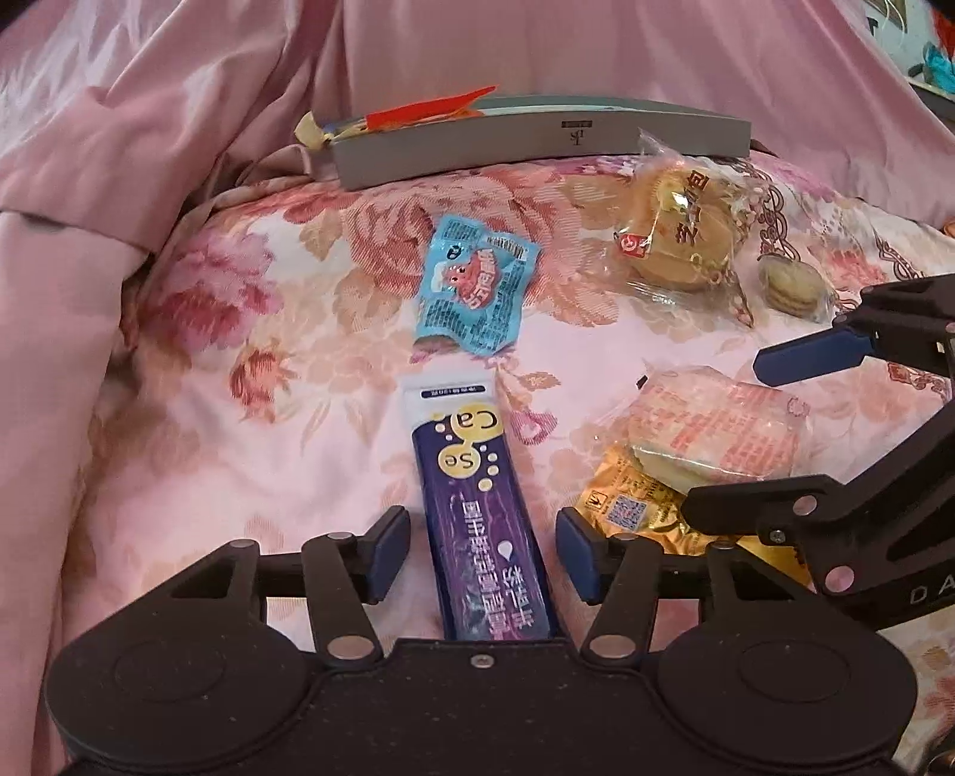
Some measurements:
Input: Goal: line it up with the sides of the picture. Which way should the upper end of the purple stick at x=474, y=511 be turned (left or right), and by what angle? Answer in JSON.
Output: {"turn": "right", "degrees": 12}
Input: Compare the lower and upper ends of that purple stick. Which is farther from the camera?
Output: Upper.
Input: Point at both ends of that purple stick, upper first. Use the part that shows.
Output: x=445, y=370 and x=504, y=650
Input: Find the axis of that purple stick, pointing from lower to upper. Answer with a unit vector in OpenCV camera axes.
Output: x=-0.18, y=-0.67, z=0.72
